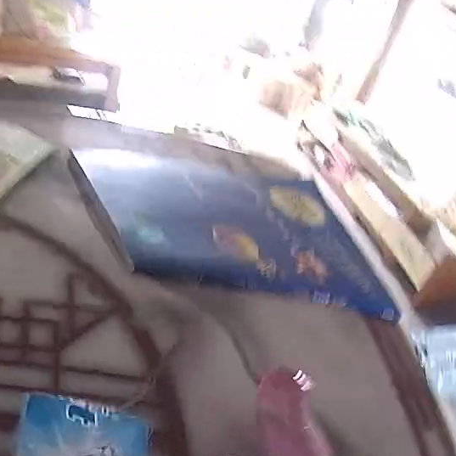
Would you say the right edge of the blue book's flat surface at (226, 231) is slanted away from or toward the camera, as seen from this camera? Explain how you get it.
Normal (right, down, forward): (0.38, -0.81, -0.44)
Result: away

